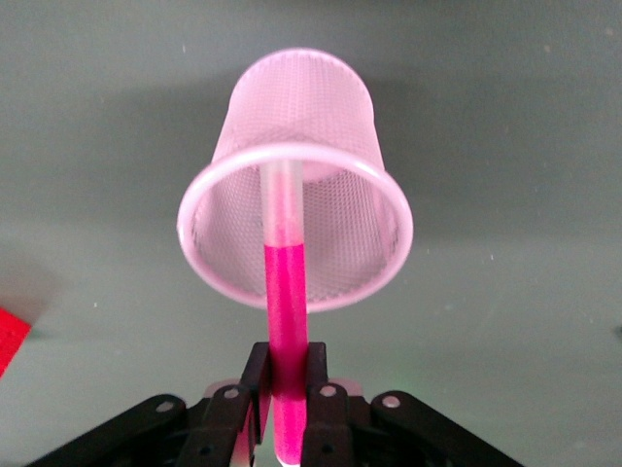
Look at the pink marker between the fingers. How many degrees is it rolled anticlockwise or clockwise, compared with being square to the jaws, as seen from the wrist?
0 deg

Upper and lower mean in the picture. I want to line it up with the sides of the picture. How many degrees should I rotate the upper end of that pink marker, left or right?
Turn it right by 1 deg

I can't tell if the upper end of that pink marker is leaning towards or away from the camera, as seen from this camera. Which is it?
Towards

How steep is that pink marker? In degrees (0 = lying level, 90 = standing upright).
37 deg

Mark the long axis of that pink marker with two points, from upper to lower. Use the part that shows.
[281, 160] and [289, 465]

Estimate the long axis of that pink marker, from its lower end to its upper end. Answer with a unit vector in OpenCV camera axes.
x=-0.01, y=-0.99, z=-0.13

